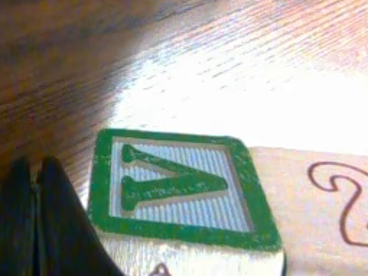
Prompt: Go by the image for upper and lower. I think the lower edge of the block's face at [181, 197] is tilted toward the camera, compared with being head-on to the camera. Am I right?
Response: yes

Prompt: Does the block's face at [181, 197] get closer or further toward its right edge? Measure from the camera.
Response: further

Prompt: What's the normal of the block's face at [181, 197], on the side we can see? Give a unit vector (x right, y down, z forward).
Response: [0.13, -0.79, -0.60]

